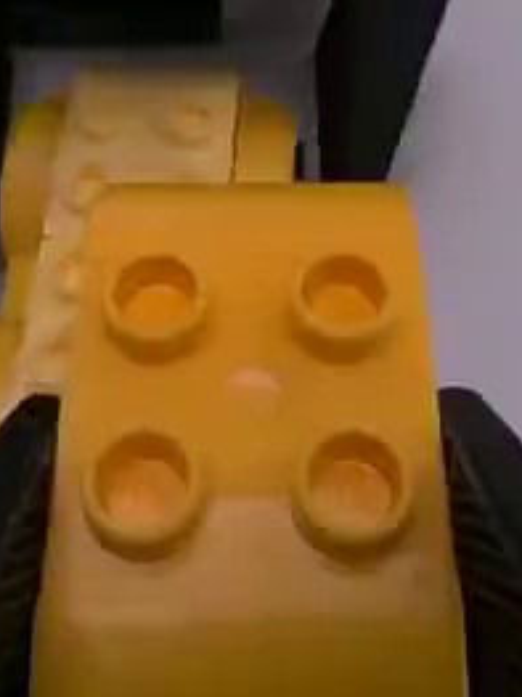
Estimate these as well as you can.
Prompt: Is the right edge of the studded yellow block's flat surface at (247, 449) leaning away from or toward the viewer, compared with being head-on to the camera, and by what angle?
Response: Toward the viewer by 1 degree

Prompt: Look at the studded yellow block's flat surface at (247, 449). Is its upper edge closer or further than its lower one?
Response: Further

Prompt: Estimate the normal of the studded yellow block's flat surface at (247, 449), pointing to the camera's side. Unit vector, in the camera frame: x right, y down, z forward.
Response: (-0.01, -0.41, -0.91)

